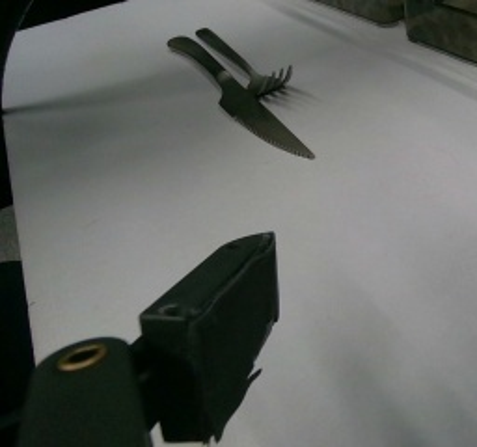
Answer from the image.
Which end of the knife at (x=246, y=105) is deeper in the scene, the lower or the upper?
the upper end
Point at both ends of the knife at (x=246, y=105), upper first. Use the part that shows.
(x=177, y=33) and (x=305, y=166)
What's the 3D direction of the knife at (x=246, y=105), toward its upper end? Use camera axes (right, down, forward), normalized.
x=-0.33, y=-0.55, z=0.76
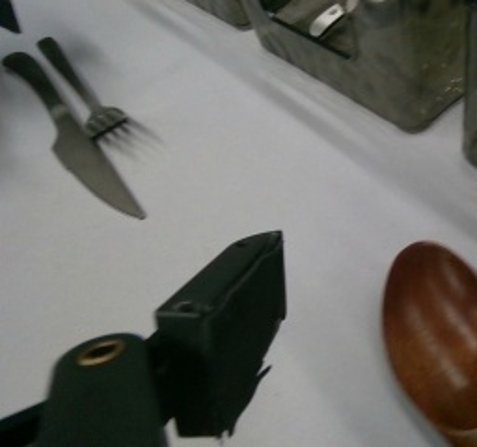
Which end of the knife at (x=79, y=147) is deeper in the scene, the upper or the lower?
the upper end
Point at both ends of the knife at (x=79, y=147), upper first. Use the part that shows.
(x=16, y=52) and (x=130, y=224)
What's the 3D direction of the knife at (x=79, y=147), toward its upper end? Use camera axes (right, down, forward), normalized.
x=-0.46, y=-0.56, z=0.68
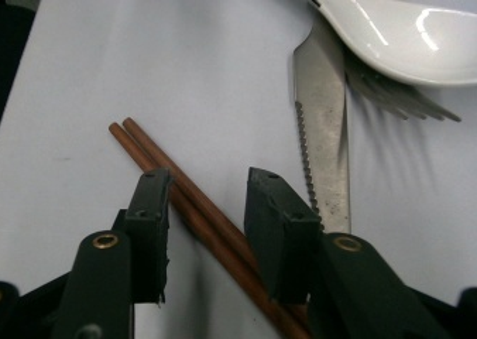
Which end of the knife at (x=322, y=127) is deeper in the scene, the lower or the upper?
the upper end
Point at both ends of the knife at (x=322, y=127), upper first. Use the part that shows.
(x=313, y=16) and (x=330, y=232)
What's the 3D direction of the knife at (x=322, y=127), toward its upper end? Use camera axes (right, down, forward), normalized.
x=0.01, y=-0.95, z=0.30
